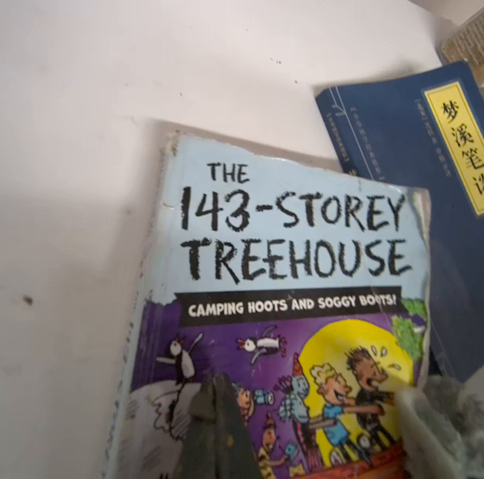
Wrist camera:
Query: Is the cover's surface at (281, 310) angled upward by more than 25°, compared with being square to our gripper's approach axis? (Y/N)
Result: Y
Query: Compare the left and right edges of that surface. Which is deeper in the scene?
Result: right
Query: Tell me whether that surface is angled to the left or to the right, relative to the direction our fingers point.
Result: right
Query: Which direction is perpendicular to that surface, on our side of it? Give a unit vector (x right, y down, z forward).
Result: (0.36, -0.15, -0.92)
